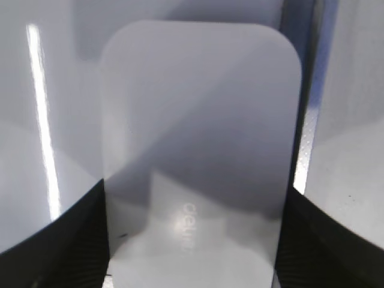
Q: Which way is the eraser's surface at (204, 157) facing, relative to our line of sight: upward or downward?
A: down
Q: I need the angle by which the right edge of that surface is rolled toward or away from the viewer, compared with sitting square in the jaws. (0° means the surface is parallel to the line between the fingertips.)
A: toward by 3 degrees
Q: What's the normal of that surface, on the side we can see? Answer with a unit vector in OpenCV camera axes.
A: [-0.02, 0.30, -0.95]
